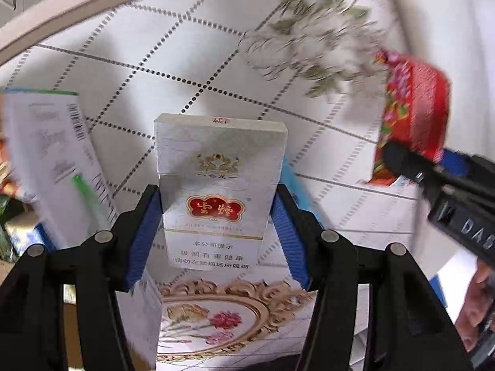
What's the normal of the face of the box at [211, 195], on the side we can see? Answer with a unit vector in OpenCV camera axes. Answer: x=0.03, y=0.59, z=-0.81
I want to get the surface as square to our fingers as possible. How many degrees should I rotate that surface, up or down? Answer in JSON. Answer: {"turn": "up", "degrees": 7}
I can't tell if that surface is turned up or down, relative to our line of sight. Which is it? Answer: Down.
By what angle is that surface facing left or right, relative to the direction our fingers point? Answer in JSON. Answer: {"direction": "left", "degrees": 6}
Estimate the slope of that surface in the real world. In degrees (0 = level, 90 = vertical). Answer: 19°.
